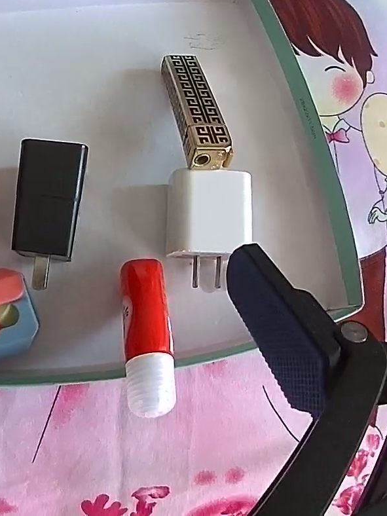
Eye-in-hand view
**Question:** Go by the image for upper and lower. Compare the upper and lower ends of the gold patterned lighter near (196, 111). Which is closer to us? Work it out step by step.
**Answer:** Ends: upper (175, 52); lower (216, 171)
Axis, lower to upper (right, down, forward): x=-0.18, y=-0.88, z=0.43
Result: Lower

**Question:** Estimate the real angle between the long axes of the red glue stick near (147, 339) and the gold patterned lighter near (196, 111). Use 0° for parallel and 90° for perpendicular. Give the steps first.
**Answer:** Ends: lower (149, 418); upper (142, 258)
Axis, upper to lower (right, down, forward): x=0.16, y=0.83, z=-0.53
Other ends: upper (175, 52); lower (216, 171)
Other axis, lower to upper: x=-0.18, y=-0.88, z=0.43
Result: 7 degrees

